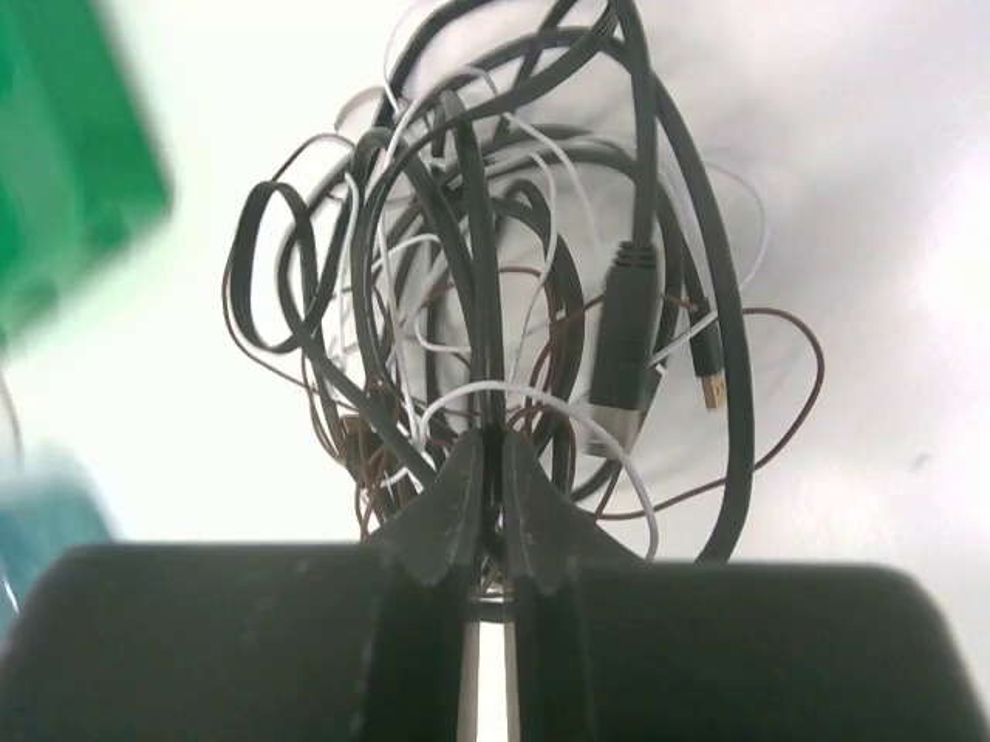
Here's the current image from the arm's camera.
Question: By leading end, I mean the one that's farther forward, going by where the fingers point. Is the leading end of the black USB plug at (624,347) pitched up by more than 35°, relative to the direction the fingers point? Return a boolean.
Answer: true

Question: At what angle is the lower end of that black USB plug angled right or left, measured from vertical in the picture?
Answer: 8° left

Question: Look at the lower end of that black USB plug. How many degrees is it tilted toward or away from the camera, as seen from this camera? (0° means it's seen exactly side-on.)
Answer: 4° away from the camera

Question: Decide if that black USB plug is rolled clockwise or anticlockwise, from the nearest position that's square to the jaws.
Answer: clockwise

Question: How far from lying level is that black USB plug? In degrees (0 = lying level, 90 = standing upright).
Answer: 9°

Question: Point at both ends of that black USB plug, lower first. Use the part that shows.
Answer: (608,447) and (639,244)

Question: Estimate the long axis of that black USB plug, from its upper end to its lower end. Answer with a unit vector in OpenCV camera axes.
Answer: [-0.12, 0.98, 0.13]

